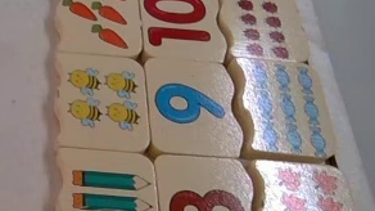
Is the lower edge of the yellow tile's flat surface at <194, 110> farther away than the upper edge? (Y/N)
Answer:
N
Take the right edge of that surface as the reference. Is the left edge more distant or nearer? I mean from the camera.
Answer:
nearer
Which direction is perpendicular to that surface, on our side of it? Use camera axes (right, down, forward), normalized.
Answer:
[0.38, -0.58, -0.72]
